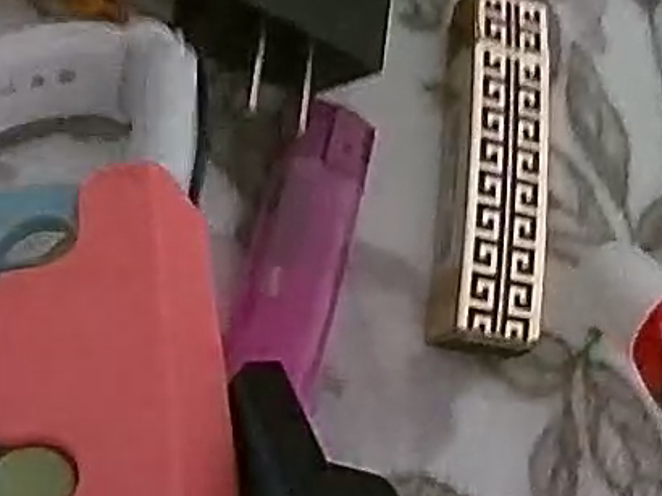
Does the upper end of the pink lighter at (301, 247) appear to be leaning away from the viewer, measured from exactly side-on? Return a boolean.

true

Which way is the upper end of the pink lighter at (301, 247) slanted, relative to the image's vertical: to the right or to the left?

right

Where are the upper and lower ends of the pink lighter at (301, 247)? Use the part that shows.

(342, 104) and (257, 389)

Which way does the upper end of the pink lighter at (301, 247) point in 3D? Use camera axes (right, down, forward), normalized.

(0.26, -0.92, 0.29)

